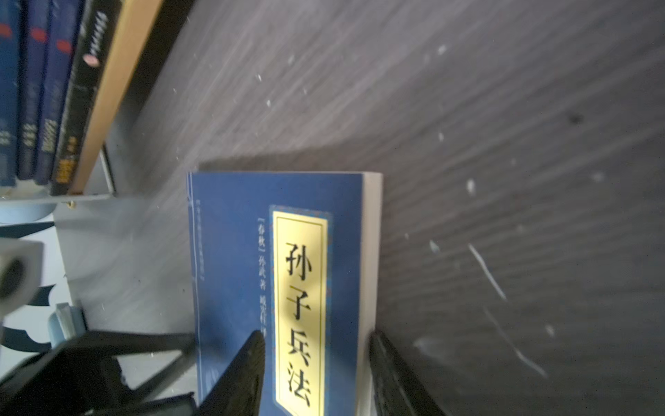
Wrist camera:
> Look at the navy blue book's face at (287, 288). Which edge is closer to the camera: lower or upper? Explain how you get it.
Normal (right, down, forward): (-0.54, 0.10, -0.84)
Result: the upper edge
